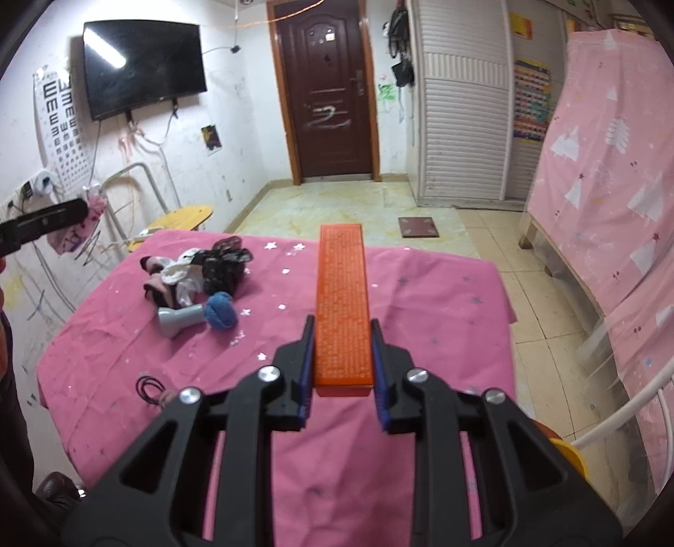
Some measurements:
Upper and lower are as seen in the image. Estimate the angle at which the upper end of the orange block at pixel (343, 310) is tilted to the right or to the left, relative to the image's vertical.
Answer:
0 degrees
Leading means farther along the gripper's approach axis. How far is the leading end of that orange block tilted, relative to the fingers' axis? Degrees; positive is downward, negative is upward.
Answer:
-36
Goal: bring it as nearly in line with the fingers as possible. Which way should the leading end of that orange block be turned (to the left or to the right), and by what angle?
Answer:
0 degrees
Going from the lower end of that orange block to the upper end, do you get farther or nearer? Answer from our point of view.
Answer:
Farther
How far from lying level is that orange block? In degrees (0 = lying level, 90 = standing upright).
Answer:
12 degrees
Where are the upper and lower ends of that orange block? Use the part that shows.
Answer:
(342, 224) and (343, 396)
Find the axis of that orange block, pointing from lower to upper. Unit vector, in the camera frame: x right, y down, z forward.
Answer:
[0.01, -0.79, 0.61]
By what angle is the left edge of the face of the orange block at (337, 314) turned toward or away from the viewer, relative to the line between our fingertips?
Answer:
3 degrees away
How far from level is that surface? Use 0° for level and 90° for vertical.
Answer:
13 degrees
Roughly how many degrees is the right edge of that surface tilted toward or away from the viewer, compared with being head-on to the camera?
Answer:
4 degrees toward
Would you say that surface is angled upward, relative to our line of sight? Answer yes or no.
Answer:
Yes
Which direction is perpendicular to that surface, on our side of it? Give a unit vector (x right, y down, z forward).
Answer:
[-0.06, -0.61, -0.79]
